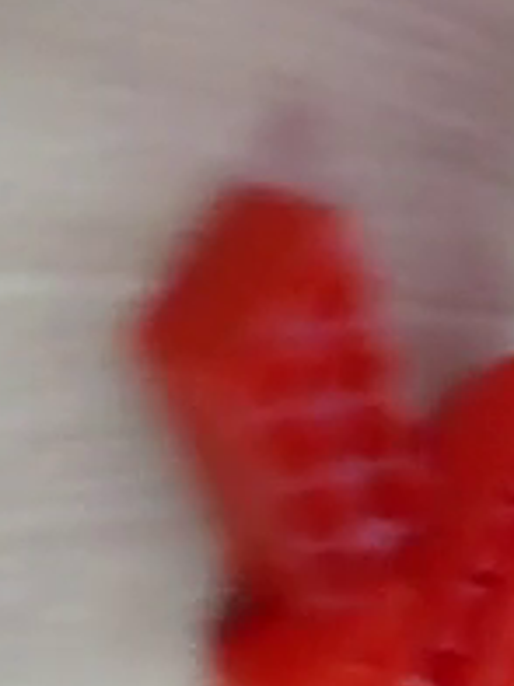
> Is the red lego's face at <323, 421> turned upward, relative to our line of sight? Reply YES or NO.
NO
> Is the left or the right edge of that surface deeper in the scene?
Right.
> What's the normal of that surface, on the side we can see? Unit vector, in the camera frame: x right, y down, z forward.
(0.74, 0.30, -0.61)
